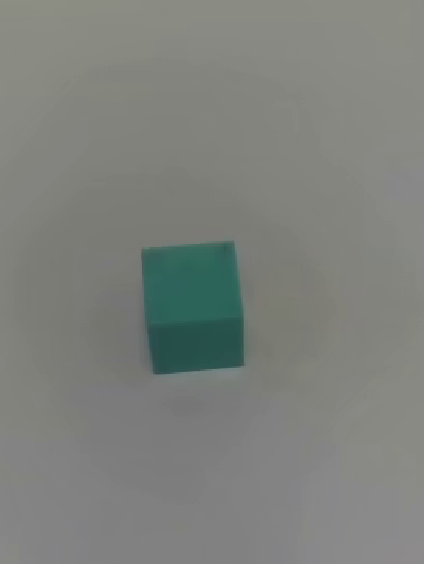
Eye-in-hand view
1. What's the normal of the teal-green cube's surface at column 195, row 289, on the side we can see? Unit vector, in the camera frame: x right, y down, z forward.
(-0.04, -0.58, -0.82)
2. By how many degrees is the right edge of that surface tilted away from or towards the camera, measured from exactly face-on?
towards the camera by 4 degrees
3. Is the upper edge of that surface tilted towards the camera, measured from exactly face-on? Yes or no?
no
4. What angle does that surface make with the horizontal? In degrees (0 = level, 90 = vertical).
2 degrees
